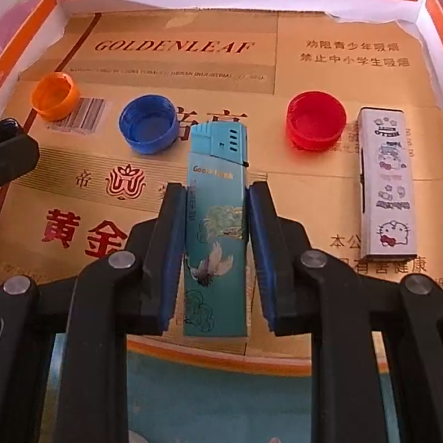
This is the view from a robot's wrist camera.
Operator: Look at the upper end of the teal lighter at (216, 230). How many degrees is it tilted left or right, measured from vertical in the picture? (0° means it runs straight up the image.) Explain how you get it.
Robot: Ends: upper (217, 121); lower (215, 337)
Result: 0 deg
